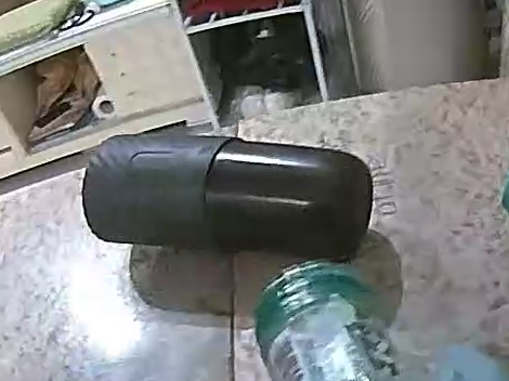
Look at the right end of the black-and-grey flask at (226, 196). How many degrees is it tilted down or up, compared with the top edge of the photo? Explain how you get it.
Ends: right (370, 218); left (81, 184)
Result: 7 degrees down
